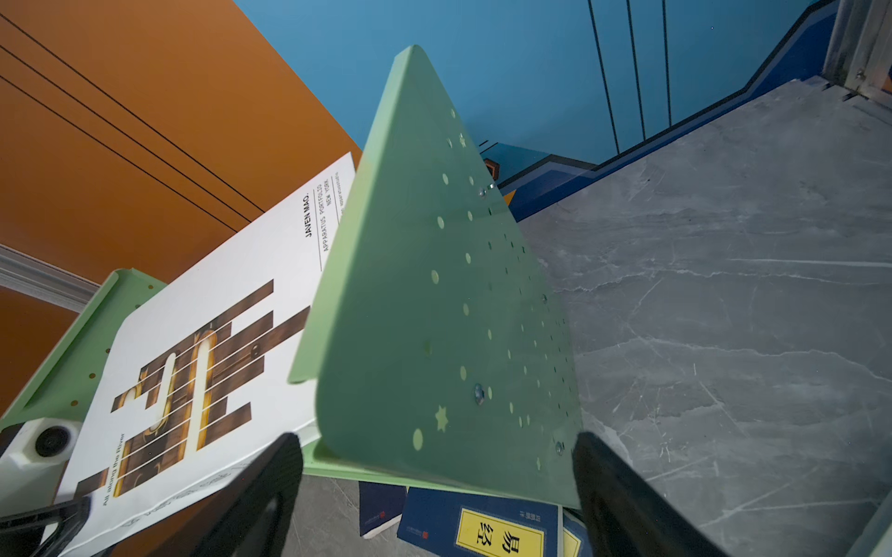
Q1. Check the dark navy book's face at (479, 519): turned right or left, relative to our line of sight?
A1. left

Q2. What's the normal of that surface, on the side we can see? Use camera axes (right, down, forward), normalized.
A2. x=-0.53, y=-0.58, z=-0.62

